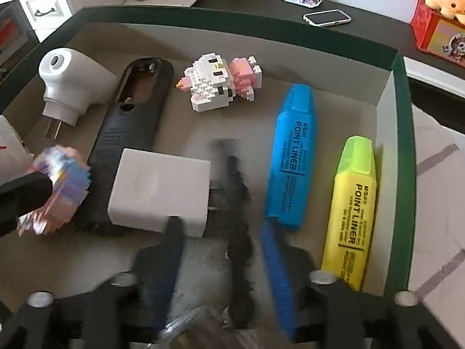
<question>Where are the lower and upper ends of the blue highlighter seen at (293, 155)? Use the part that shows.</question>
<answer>(282, 227) and (301, 84)</answer>
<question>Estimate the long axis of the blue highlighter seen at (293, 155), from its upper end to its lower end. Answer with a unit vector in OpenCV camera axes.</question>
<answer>[-0.22, 0.88, -0.43]</answer>
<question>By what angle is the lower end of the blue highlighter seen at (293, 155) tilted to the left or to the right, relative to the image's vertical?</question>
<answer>left by 7°</answer>
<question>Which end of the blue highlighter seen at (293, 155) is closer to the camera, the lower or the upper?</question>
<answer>lower</answer>
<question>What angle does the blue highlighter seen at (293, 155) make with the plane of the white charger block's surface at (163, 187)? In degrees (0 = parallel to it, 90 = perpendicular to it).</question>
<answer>4°</answer>
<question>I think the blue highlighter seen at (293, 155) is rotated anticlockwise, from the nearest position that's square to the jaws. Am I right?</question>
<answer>no</answer>
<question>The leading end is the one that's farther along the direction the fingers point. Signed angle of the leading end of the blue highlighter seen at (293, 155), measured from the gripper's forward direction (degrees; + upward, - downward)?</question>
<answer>46</answer>
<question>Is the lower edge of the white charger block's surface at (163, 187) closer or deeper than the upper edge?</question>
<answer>closer</answer>
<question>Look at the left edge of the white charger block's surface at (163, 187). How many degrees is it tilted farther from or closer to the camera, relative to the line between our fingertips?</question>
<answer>closer by 9°</answer>
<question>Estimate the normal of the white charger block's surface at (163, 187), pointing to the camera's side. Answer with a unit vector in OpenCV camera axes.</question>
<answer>[0.20, -0.45, -0.87]</answer>
